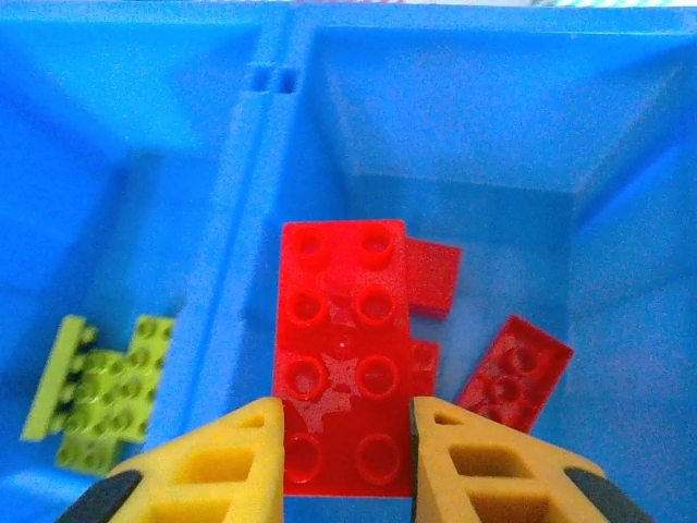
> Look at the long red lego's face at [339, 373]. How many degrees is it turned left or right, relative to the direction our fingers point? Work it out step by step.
Normal (right, down, forward): [-0.11, -0.31, -0.95]
Fingers: [-0.01, -0.44, 0.90]
Result: Left by 9 degrees
